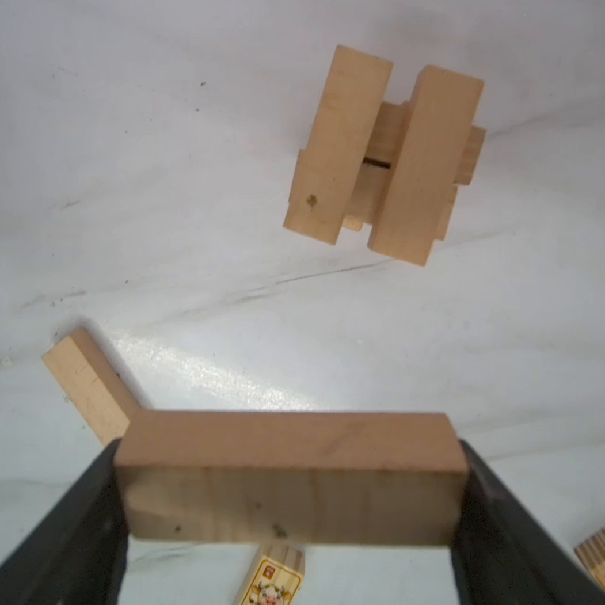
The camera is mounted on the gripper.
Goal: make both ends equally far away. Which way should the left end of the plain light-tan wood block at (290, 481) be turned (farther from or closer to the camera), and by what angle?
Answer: 0 degrees
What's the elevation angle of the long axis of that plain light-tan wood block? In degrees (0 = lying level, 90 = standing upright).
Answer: 4 degrees
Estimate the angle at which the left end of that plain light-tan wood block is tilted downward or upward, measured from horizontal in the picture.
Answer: upward by 1 degree
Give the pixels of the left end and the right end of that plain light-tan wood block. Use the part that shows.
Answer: (111, 479) and (470, 483)
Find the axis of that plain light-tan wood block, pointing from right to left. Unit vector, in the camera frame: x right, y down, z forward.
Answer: (-1.00, -0.01, -0.03)
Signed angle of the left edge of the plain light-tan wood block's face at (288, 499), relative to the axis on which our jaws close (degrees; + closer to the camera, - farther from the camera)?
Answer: -2
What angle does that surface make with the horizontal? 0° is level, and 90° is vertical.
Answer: 14 degrees
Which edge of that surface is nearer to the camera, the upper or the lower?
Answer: the upper edge
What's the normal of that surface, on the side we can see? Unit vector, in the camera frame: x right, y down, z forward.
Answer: (0.02, 0.49, -0.87)
